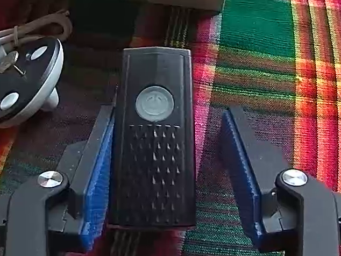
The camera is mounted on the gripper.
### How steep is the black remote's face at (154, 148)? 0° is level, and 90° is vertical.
7 deg

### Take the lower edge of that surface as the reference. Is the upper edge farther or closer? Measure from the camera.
farther

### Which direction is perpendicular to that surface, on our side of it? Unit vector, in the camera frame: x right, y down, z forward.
(0.01, -0.24, -0.97)

